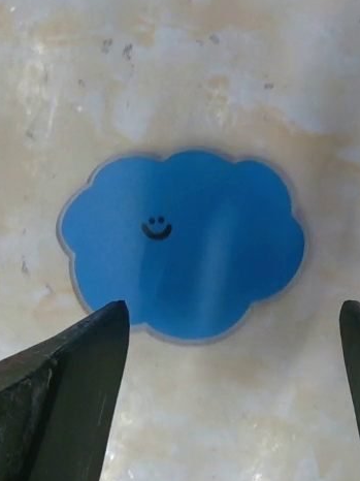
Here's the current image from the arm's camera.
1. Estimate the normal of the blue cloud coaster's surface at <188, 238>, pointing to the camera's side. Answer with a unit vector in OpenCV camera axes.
[-0.21, 0.29, -0.93]
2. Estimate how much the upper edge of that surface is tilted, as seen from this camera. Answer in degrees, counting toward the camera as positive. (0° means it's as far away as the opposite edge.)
17
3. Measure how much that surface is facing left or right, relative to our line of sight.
11° left
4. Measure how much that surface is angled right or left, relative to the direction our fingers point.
5° left
